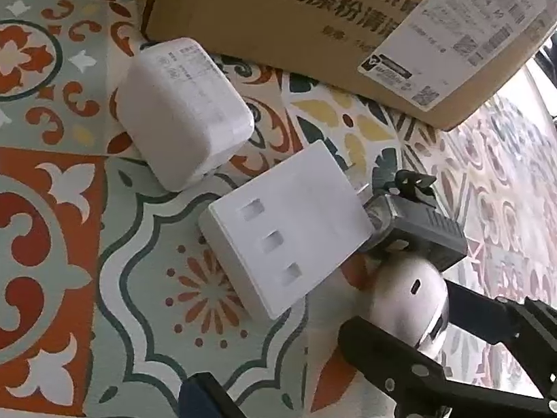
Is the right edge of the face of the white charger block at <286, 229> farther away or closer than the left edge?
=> Farther away
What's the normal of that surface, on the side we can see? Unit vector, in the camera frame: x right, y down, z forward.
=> x=0.52, y=-0.36, z=-0.78
